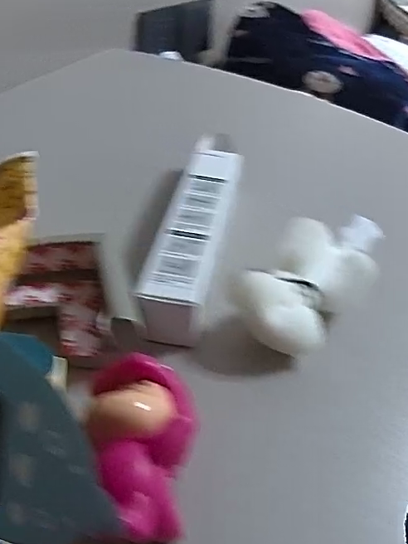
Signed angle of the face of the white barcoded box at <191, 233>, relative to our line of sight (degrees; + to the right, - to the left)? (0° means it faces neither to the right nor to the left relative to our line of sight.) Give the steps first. Normal (right, down, forward): x=0.11, y=-0.75, z=-0.65
Result: 9
